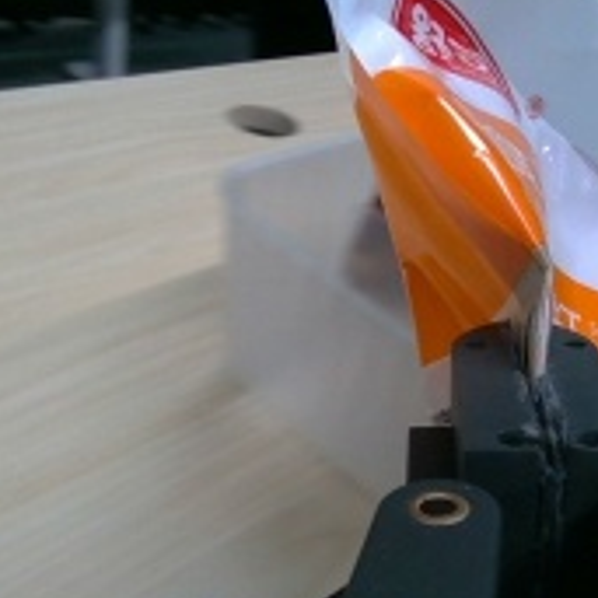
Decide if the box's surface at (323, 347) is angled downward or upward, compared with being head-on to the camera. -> downward
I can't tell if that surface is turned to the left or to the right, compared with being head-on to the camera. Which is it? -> to the left
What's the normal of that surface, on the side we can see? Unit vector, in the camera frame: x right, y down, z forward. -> [-0.72, 0.41, -0.56]
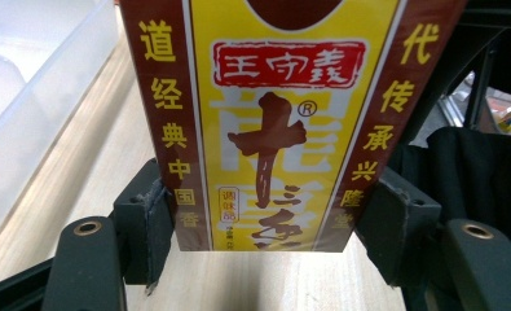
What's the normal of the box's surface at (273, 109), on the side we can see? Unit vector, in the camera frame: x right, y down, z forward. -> [0.03, 0.66, -0.75]
